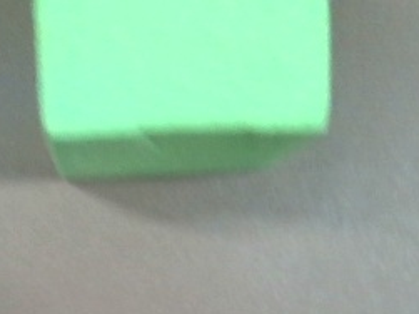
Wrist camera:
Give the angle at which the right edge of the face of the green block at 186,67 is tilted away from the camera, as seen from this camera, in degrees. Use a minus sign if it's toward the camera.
7
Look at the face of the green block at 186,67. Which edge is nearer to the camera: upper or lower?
The lower edge.
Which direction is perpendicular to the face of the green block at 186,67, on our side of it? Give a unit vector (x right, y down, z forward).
(0.16, -0.14, -0.98)
